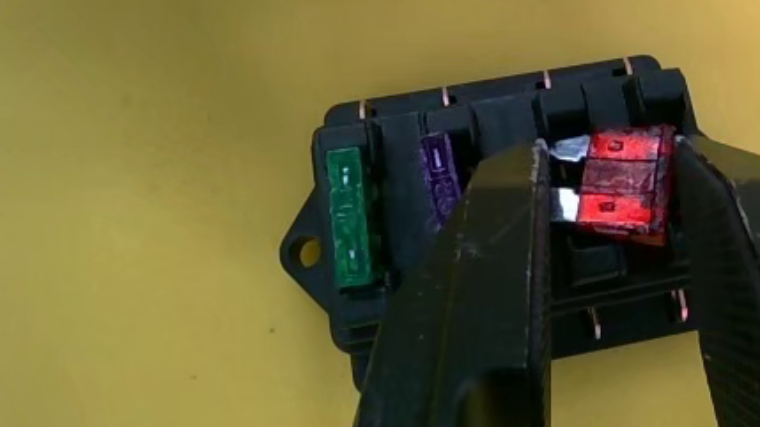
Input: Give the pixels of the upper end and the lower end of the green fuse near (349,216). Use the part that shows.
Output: (343,148) and (355,286)
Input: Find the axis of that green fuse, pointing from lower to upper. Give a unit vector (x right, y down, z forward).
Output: x=-0.11, y=-0.99, z=0.11
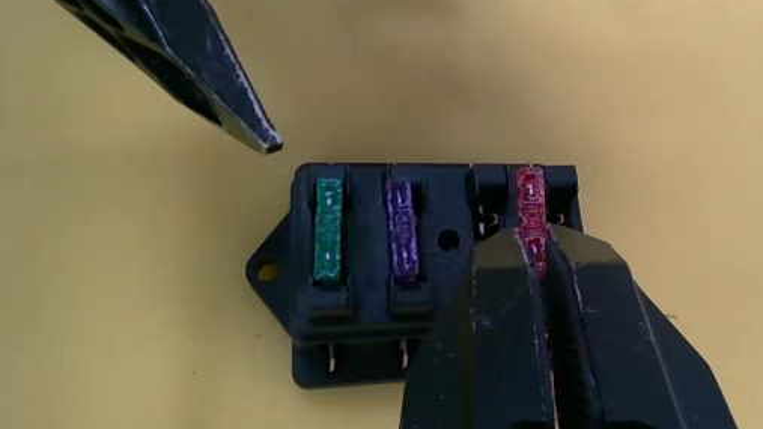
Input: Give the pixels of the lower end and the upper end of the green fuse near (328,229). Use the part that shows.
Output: (326,280) and (330,179)
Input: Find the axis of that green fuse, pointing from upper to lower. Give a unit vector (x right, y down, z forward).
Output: x=0.00, y=0.93, z=-0.37
